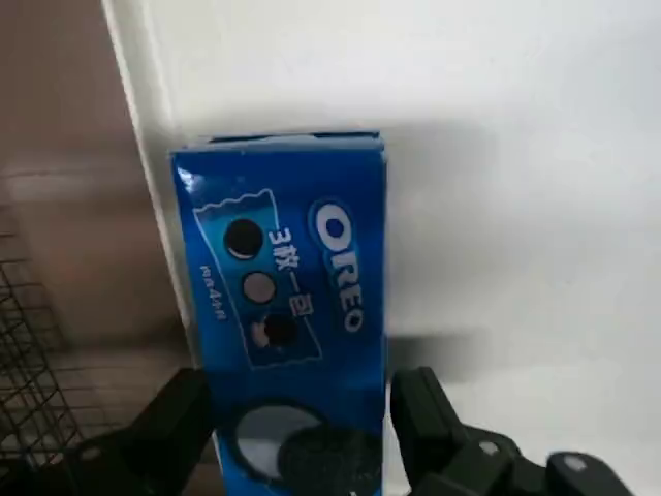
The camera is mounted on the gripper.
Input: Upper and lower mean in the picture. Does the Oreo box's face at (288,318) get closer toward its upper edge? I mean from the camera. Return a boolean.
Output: true
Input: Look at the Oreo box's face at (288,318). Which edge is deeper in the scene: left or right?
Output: the left edge
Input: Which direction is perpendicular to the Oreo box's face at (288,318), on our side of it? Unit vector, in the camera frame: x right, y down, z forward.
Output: x=-0.11, y=0.31, z=-0.94
